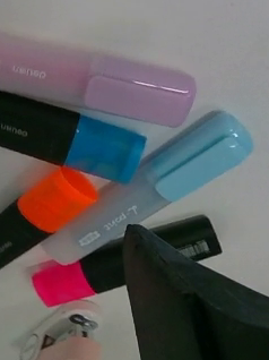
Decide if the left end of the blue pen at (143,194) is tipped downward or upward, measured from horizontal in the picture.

Downward

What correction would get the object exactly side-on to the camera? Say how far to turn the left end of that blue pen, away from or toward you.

Turn it 23 degrees toward me

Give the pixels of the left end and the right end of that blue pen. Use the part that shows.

(50,258) and (242,124)

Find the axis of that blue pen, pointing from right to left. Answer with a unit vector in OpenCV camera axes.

(-0.75, 0.56, 0.36)

